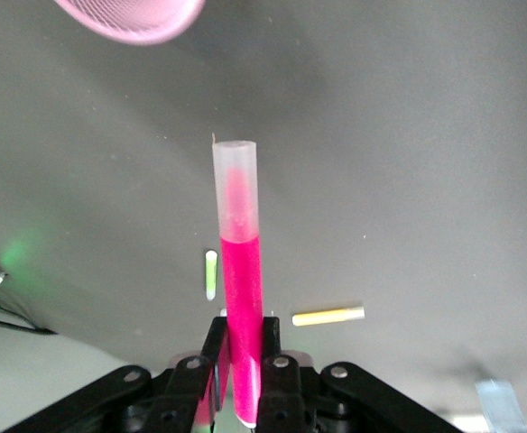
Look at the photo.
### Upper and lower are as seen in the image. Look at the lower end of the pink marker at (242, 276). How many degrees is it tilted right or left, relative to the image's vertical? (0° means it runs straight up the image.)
Right by 3 degrees

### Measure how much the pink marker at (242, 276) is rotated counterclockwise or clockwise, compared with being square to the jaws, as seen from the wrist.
Counterclockwise by 1 degree

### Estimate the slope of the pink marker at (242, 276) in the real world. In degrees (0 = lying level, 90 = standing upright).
34 degrees

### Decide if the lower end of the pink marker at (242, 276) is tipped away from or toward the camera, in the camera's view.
Away

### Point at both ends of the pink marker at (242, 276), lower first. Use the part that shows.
(251, 427) and (234, 142)

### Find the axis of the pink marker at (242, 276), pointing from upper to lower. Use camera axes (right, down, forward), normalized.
[0.04, 0.97, 0.25]

